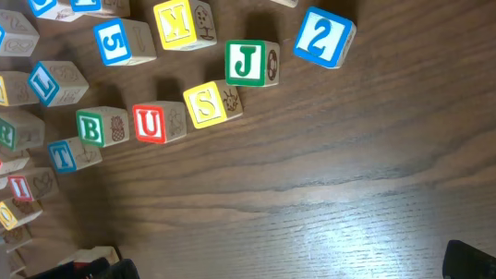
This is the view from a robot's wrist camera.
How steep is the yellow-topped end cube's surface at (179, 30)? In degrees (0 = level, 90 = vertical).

2°.

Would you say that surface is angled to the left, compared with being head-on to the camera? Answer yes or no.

Yes.

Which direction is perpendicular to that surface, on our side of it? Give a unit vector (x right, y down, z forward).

[-0.41, 0.25, -0.88]

